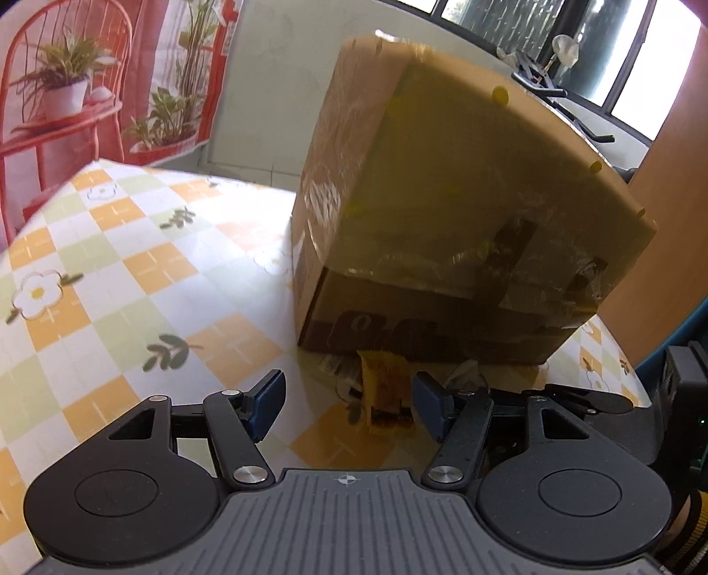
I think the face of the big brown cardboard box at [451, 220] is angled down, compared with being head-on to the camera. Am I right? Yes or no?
Yes.
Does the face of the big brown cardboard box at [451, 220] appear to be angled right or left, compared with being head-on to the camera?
Right.
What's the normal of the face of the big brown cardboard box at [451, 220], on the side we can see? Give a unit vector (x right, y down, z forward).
(0.12, 0.67, -0.73)
